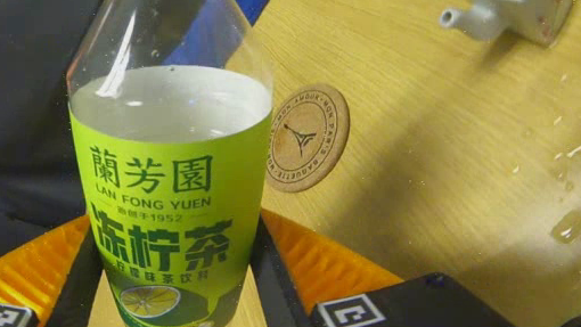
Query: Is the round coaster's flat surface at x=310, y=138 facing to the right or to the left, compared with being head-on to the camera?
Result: left
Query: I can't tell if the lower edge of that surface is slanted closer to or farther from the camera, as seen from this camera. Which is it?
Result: closer
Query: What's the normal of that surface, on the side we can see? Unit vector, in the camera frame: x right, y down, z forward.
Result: (-0.71, -0.23, -0.67)
